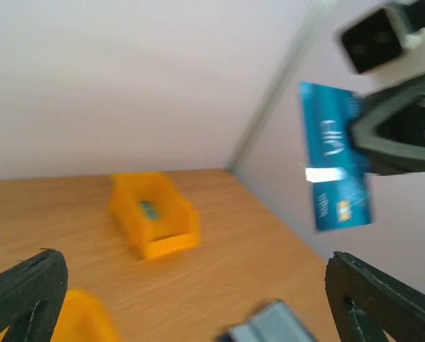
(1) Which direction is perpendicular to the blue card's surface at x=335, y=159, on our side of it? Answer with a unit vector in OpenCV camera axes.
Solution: x=0.41, y=-0.14, z=-0.90
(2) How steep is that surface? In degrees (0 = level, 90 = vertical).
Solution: 49°.
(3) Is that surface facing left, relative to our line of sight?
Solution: No.
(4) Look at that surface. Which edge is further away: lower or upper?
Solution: The upper edge.
